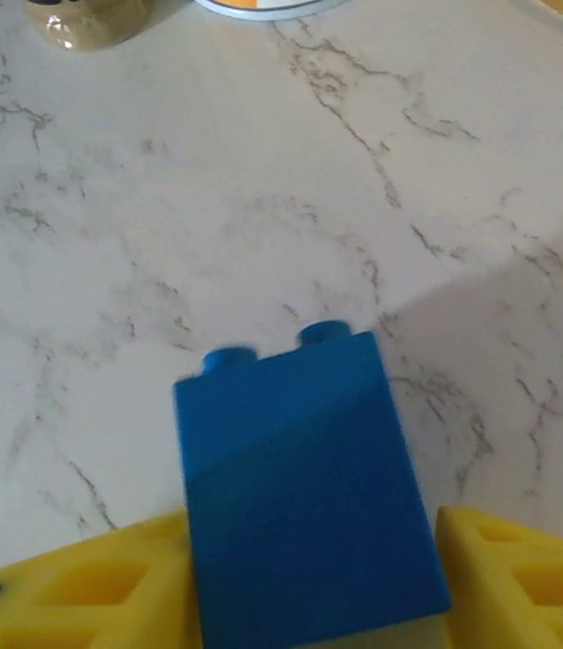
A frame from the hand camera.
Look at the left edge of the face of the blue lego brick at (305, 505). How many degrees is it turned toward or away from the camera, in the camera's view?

5° away

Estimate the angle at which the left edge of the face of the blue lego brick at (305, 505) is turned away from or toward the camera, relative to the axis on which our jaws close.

2° away

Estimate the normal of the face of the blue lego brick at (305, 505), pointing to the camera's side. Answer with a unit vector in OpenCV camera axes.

[-0.12, -0.34, -0.93]

